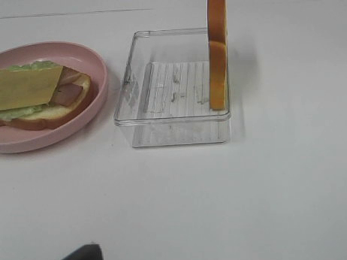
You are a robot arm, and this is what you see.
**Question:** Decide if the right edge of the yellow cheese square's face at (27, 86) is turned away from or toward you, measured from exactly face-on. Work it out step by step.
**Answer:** Normal (right, down, forward): x=-0.19, y=-0.70, z=-0.69
Result: Toward

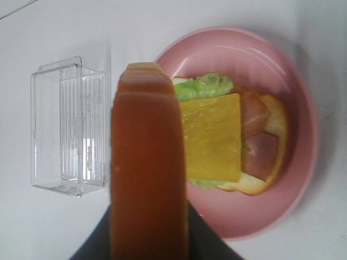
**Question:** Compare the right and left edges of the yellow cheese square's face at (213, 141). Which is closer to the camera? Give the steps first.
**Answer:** Normal (right, down, forward): x=-0.60, y=-0.06, z=-0.80
Result: Right

